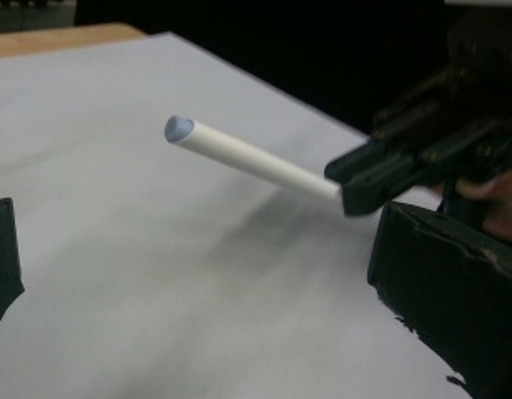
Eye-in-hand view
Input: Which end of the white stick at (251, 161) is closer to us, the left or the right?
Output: left
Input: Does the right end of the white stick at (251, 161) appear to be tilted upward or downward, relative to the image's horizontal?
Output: down
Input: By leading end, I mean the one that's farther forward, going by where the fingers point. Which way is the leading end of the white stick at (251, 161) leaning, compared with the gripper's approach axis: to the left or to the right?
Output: right
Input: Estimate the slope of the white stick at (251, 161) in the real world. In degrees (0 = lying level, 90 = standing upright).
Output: 15°
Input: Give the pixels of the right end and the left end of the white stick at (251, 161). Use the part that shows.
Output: (346, 199) and (165, 126)
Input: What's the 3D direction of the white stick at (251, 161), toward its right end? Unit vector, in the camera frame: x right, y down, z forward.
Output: (0.69, 0.24, 0.68)
